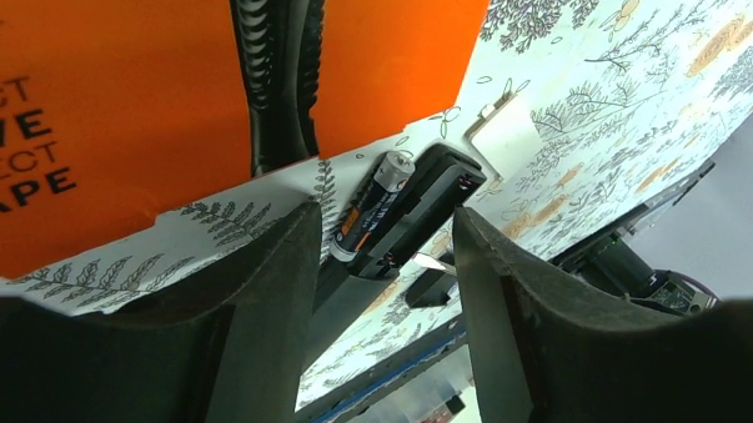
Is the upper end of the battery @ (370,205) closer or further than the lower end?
Closer
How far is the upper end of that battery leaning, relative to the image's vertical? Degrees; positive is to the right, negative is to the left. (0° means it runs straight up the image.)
34
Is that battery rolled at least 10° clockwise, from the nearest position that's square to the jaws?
Yes
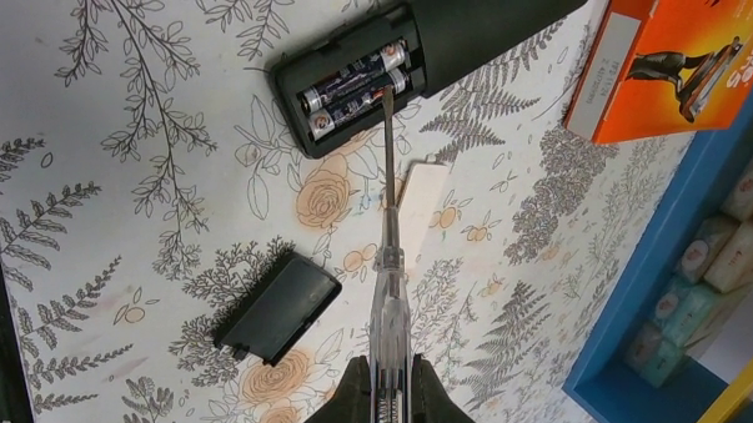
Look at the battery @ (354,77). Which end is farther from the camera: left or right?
Right
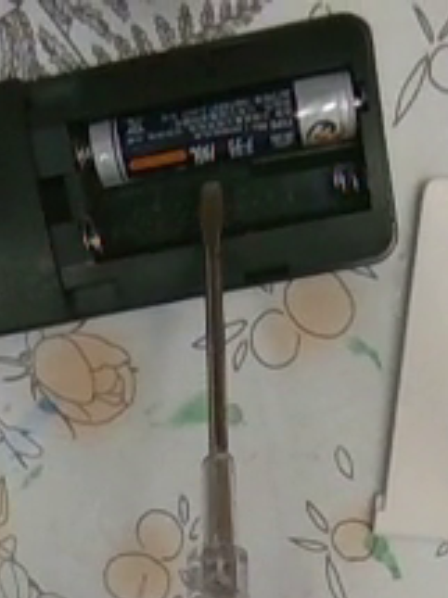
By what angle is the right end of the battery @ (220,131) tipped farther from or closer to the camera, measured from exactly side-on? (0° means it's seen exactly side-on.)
Closer by 1°
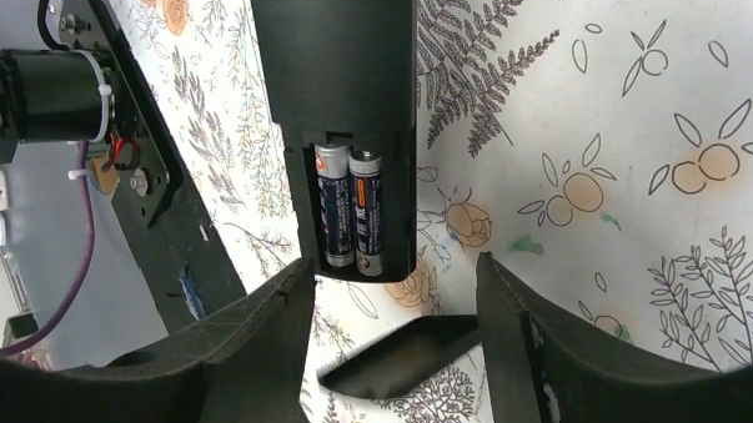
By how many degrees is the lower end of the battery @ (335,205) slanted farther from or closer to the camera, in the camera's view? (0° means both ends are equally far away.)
Farther by 35°
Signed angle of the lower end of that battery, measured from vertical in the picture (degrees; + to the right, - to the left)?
5
